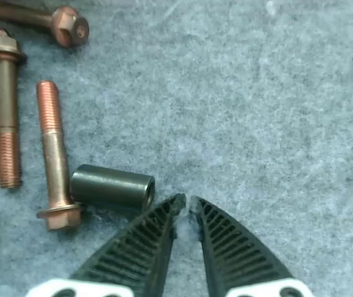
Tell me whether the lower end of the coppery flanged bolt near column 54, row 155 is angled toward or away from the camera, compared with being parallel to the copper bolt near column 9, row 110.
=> toward the camera
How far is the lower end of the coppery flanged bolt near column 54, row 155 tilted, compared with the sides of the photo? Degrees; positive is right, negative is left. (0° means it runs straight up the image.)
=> 6
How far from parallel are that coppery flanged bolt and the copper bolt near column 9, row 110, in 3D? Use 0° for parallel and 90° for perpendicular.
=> 14 degrees
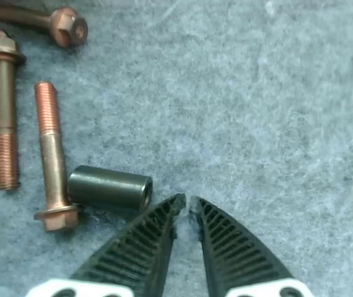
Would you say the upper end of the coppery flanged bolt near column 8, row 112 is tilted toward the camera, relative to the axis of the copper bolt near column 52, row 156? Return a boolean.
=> true
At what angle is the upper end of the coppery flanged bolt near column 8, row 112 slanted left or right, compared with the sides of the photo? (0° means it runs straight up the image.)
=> 0 degrees
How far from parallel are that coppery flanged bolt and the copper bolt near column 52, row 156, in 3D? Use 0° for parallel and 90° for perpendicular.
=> 15 degrees
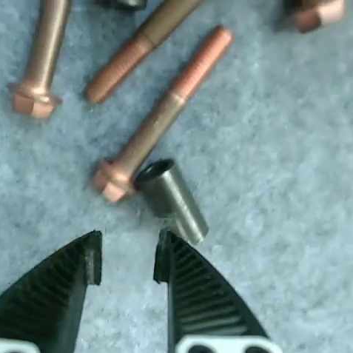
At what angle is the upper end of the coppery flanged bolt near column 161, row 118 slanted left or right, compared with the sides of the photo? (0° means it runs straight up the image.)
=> 37 degrees right
